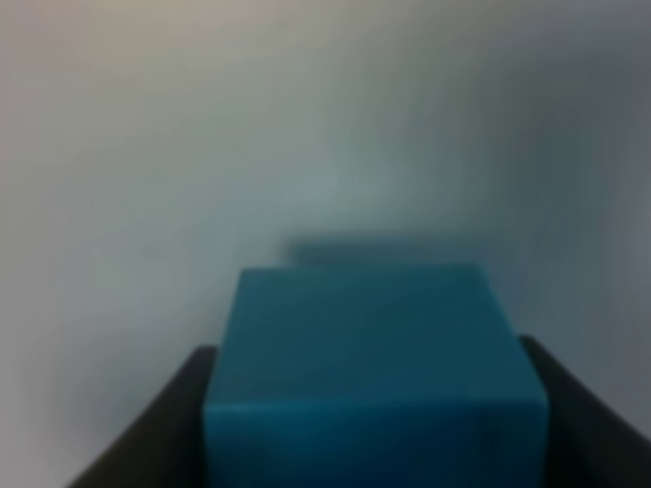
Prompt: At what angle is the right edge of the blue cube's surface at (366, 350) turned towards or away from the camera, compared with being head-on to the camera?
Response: 3 degrees away from the camera

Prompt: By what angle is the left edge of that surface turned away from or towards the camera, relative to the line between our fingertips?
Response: 1 degree away from the camera

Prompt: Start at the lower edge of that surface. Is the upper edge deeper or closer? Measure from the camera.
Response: deeper

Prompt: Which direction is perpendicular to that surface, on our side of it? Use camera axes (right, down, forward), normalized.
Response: x=0.00, y=-0.91, z=-0.42

